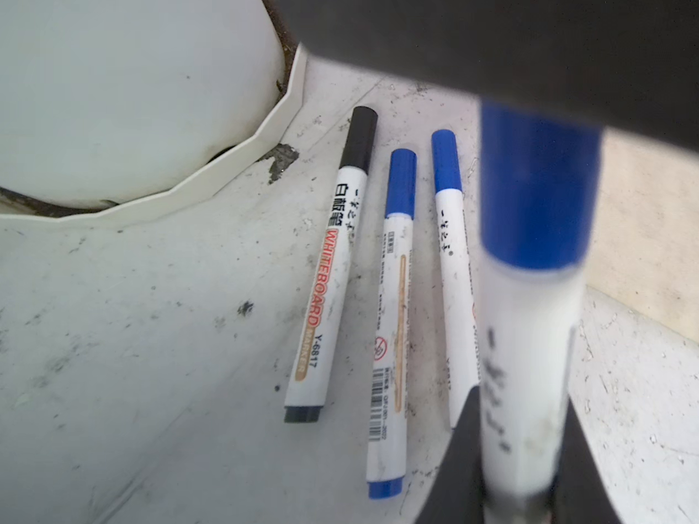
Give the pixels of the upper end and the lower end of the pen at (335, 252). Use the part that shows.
(366, 106) and (300, 422)
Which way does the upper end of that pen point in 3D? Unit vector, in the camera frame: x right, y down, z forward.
x=0.15, y=-0.95, z=0.26
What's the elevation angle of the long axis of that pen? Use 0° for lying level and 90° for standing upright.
1 degree
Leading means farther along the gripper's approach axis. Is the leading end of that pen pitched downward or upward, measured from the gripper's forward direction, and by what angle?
up by 38 degrees
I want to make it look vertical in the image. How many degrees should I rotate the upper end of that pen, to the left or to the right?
turn it left by 12 degrees
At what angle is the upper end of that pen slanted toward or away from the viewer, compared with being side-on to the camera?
away by 18 degrees
